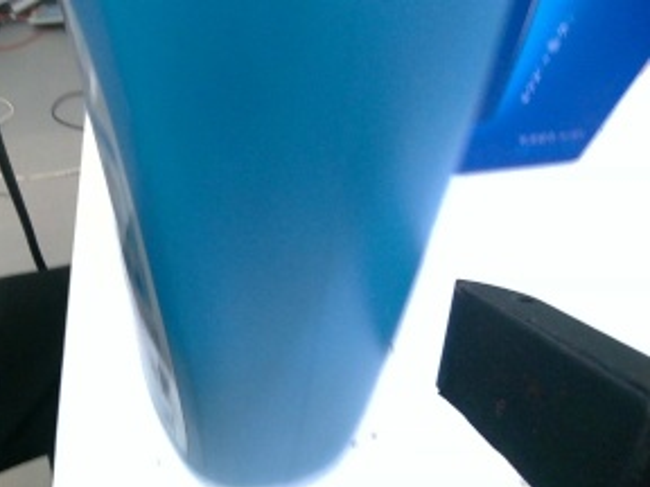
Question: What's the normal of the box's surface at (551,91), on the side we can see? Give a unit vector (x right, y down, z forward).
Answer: x=0.27, y=0.72, z=-0.63

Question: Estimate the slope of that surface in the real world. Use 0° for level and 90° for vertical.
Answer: 89°

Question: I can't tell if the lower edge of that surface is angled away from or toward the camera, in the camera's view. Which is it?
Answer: Away from the camera

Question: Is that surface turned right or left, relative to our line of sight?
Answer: Right

